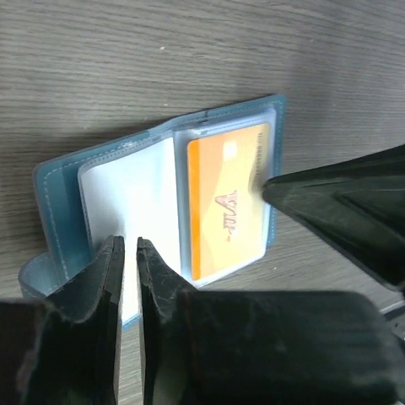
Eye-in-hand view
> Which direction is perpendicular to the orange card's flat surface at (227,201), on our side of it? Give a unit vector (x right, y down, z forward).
[0.64, 0.31, -0.70]
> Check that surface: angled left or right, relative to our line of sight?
Right
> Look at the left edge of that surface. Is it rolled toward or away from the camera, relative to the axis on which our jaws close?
Toward the camera
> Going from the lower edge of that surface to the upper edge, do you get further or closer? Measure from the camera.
Closer
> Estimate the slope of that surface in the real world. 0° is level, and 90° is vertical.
2 deg
